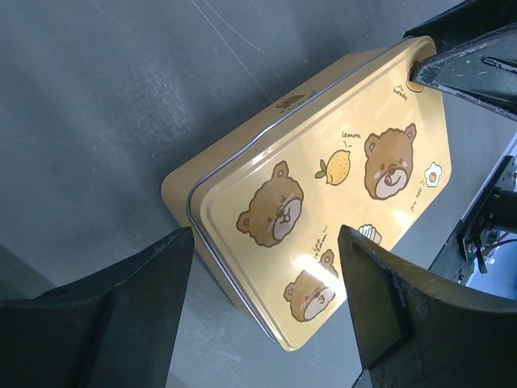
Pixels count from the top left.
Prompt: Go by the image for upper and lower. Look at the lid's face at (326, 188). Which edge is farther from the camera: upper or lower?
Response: lower

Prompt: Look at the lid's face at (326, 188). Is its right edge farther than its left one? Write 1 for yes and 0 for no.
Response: 1

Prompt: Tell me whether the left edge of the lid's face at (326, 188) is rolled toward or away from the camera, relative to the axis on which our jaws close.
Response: toward

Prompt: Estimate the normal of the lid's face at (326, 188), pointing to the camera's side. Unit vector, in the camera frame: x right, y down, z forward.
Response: (0.55, 0.16, -0.82)

